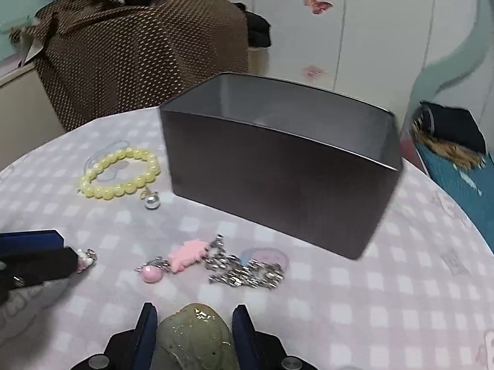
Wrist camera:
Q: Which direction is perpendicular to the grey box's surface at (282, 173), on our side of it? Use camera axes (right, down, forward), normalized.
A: x=-0.40, y=0.55, z=-0.73
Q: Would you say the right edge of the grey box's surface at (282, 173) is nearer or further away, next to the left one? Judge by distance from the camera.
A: Nearer.
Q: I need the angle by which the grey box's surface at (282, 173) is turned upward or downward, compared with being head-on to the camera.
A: Down by 33 degrees.
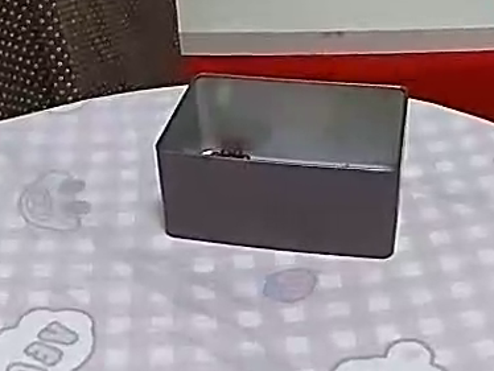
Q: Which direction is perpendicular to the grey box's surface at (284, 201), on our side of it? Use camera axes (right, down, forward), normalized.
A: x=-0.21, y=0.60, z=-0.77
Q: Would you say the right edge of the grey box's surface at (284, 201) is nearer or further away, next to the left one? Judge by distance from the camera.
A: Nearer.
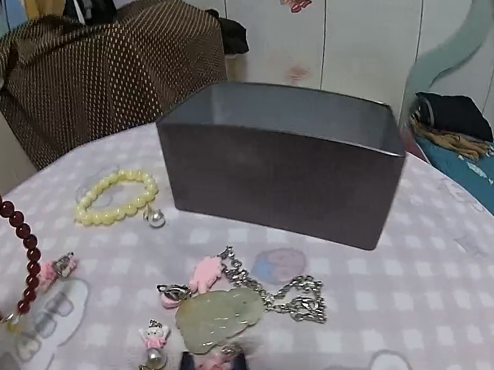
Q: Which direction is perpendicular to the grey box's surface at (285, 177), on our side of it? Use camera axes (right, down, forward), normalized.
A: x=-0.30, y=0.55, z=-0.78
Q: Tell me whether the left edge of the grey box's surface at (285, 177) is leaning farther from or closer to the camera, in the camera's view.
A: Farther.
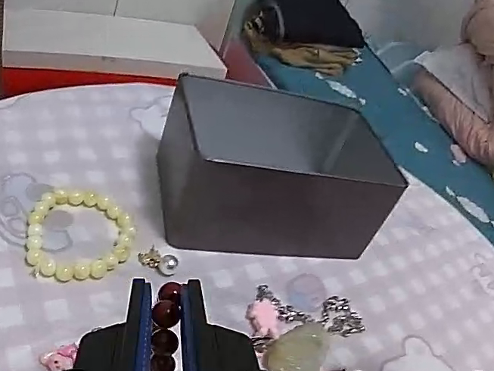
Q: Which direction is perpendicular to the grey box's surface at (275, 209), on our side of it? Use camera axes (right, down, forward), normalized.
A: x=0.21, y=0.66, z=-0.72
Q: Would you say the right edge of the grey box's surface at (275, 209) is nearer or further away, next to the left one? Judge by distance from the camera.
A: Further away.
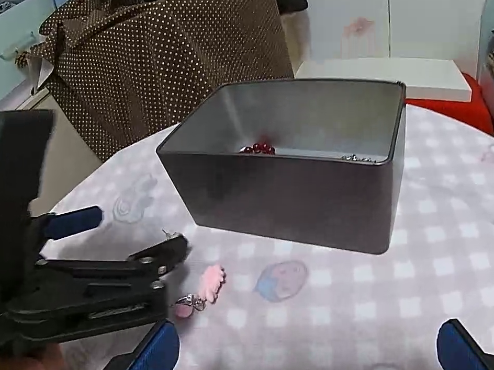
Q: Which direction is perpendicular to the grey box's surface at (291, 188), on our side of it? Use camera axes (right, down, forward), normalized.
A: x=-0.41, y=0.67, z=-0.62
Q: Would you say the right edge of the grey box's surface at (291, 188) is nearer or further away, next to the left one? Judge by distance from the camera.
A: Nearer.
